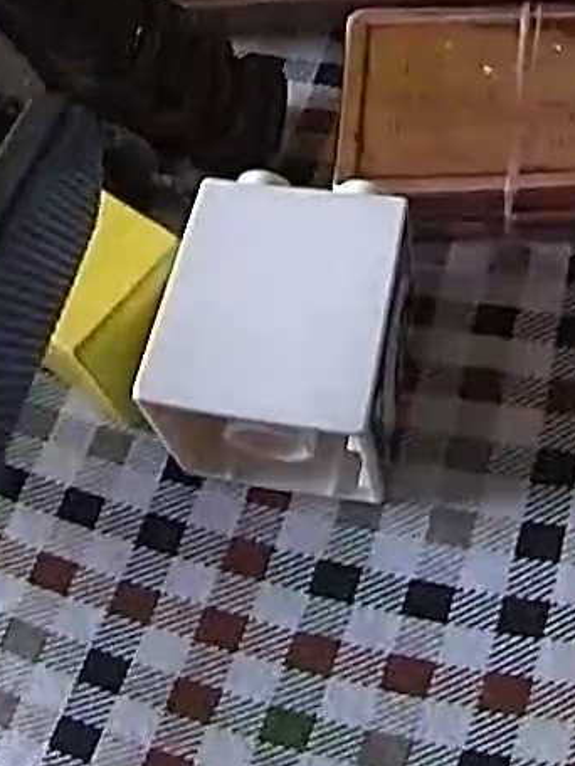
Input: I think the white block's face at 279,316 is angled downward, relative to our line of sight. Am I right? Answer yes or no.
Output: No
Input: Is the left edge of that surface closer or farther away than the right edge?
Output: Farther away
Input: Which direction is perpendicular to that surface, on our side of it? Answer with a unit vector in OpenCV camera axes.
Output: x=-0.15, y=-0.40, z=-0.90
